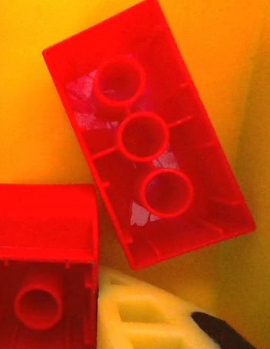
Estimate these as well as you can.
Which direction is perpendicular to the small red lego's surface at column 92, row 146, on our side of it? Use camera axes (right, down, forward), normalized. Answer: [0.19, 0.13, -0.97]
